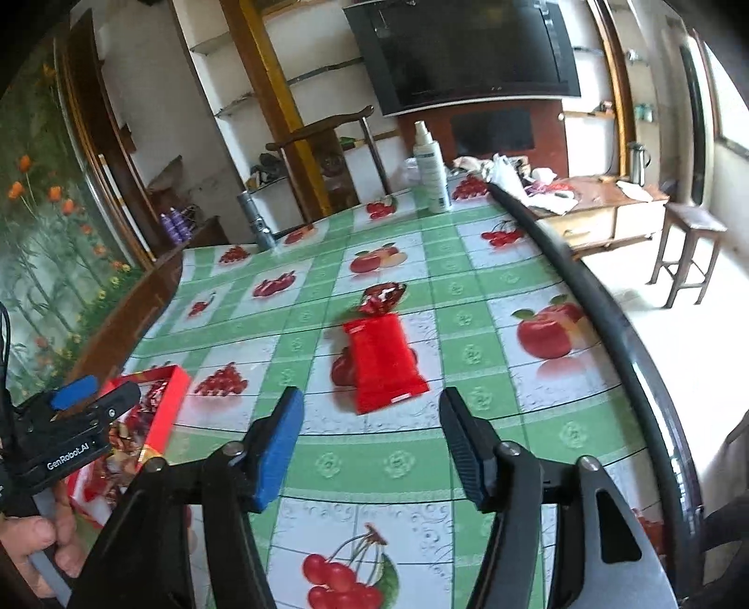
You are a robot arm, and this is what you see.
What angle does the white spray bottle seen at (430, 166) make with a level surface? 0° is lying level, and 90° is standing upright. 89 degrees
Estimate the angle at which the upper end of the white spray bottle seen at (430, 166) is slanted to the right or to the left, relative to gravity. 0 degrees
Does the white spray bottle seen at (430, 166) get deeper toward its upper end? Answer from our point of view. nope
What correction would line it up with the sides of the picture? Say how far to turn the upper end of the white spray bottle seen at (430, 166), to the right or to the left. turn it right by 14 degrees
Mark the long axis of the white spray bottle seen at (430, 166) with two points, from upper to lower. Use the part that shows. (418, 121) and (441, 212)
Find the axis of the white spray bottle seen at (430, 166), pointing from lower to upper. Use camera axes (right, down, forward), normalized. [-0.28, -0.76, -0.58]
